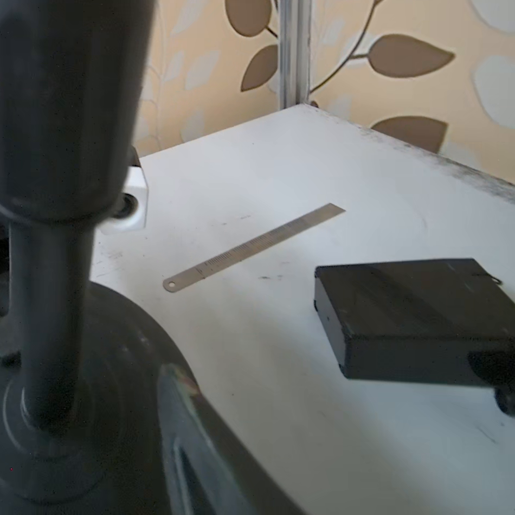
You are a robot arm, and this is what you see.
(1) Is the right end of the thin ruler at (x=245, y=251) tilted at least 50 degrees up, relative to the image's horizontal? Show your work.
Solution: Ends: right (x=340, y=205); left (x=164, y=289)
Result: no
